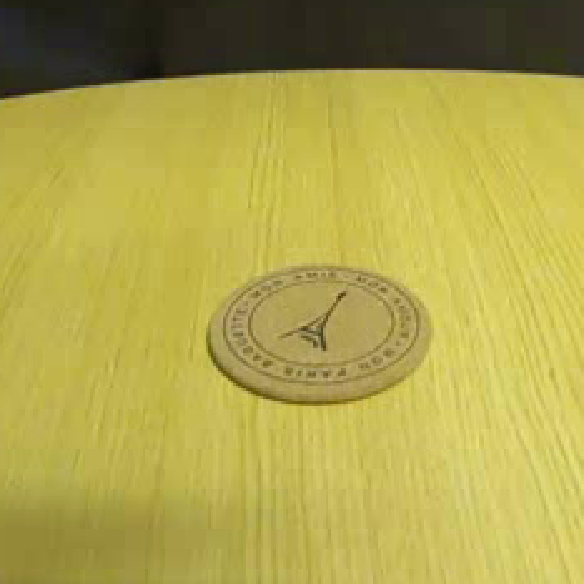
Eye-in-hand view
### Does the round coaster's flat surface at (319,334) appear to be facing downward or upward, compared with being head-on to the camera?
up

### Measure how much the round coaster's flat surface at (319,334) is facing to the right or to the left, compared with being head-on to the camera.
1° left

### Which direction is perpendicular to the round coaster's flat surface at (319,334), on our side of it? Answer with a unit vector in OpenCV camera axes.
(-0.03, -0.80, -0.60)

